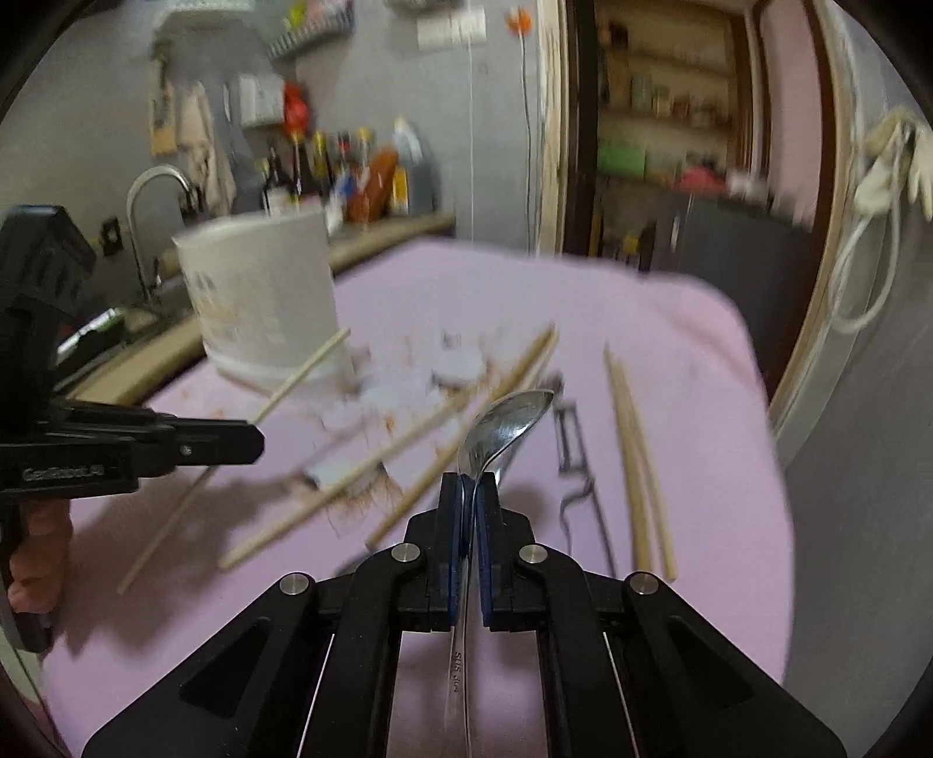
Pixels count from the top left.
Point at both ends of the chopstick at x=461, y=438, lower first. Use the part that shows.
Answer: x=366, y=548 and x=554, y=325
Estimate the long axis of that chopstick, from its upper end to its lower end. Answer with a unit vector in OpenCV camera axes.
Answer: (-0.51, 0.51, -0.69)
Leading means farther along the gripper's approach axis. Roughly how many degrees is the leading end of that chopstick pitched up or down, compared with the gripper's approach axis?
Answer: 24° up
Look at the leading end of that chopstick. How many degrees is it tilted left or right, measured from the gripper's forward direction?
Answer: 34° right
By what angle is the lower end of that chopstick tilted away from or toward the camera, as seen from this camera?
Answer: 44° toward
